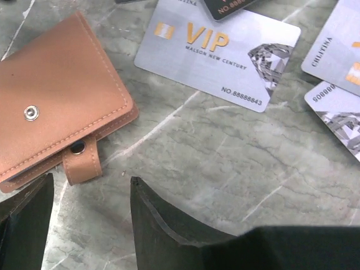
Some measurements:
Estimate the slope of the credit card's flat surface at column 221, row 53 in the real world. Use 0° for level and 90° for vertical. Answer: 2 deg
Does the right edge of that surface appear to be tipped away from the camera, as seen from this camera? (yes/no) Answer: Yes
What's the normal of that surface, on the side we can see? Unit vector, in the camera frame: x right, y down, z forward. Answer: x=0.12, y=-0.01, z=-0.99
